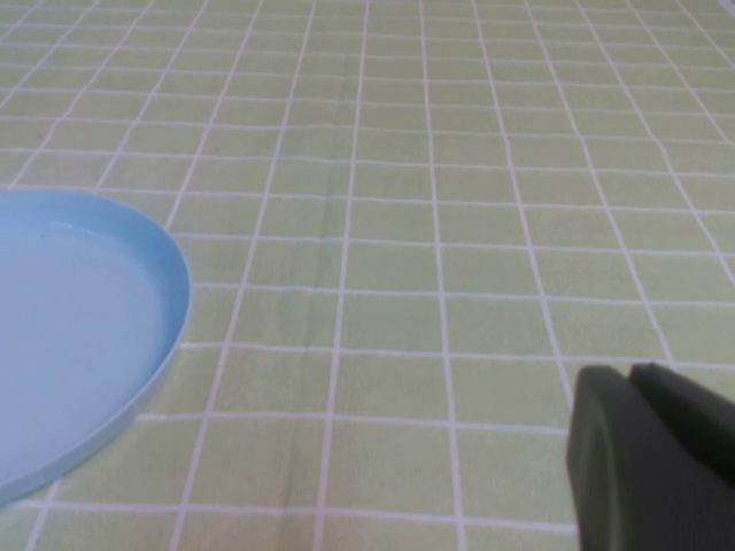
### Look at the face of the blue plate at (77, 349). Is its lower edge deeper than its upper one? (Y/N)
N

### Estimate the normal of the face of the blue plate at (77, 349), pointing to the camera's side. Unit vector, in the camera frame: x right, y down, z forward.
x=0.03, y=-0.76, z=-0.65

